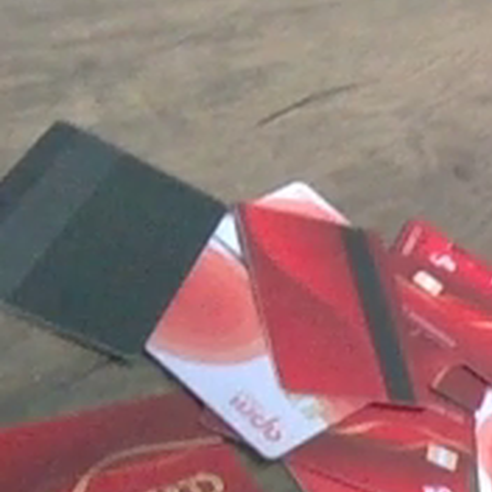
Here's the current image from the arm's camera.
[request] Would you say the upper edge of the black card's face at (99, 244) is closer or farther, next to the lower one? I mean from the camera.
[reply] Farther
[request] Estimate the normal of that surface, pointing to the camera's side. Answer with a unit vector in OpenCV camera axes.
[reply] [0.38, -0.66, -0.65]
